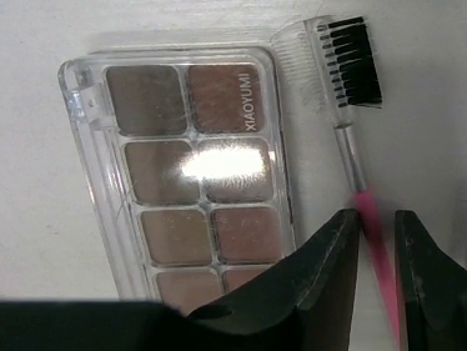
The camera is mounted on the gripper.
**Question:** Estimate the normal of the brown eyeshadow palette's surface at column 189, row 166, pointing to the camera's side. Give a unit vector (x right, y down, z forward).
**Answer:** [-0.26, 0.41, -0.88]

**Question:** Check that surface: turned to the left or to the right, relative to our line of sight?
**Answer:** Left

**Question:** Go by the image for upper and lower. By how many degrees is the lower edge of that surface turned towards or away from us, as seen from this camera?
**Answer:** 24° away

